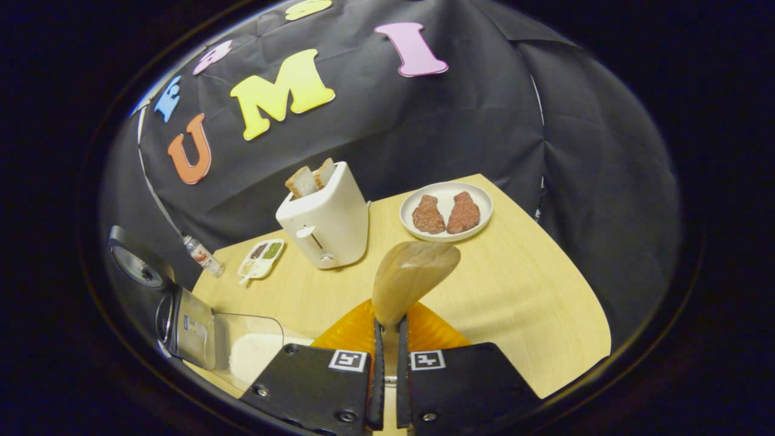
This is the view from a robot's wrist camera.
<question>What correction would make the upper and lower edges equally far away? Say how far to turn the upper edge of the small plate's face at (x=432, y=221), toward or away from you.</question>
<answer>turn it toward me by 47°</answer>
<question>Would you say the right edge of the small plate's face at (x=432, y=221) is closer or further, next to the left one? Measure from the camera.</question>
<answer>closer</answer>
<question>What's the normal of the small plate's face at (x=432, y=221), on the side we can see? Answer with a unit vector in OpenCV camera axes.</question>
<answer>x=-0.33, y=-0.73, z=-0.60</answer>
